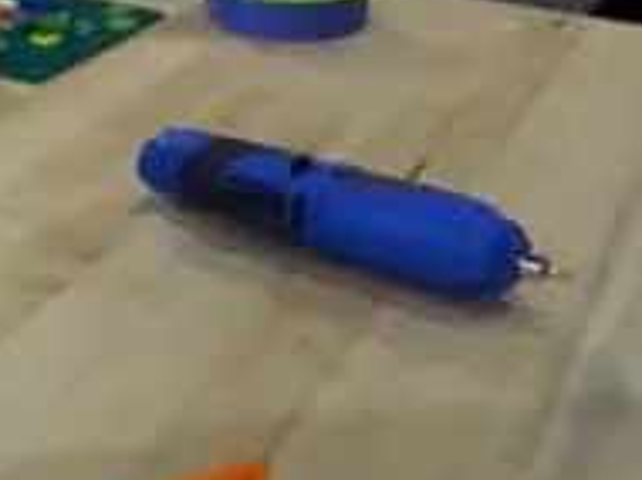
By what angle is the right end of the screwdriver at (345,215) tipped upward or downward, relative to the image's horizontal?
down by 17°
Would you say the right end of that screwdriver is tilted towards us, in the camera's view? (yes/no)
yes
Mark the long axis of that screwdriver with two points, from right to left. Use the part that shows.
(550,278) and (141,152)
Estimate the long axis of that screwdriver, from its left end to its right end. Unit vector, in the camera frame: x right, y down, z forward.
[0.85, 0.28, -0.44]
